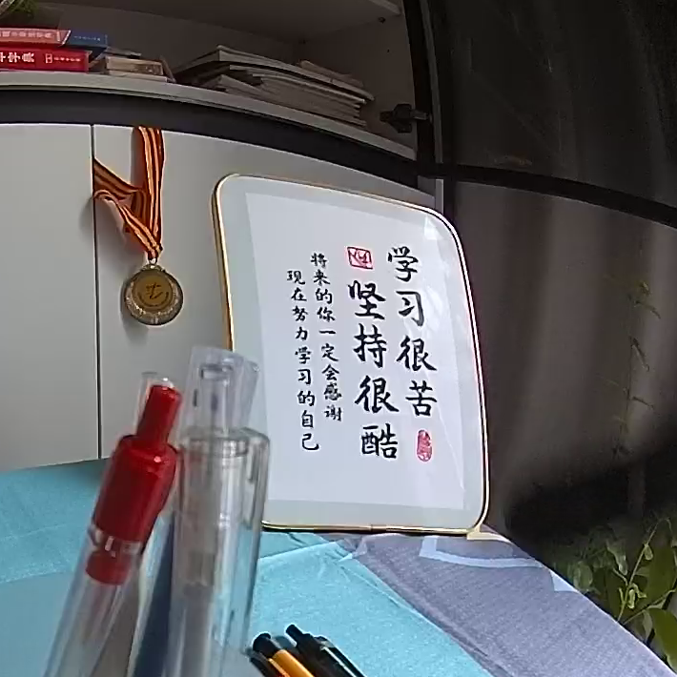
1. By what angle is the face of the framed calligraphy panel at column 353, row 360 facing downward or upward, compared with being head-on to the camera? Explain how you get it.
Normal (right, down, forward): (0.42, -0.27, -0.86)
Result: Upward by 15°
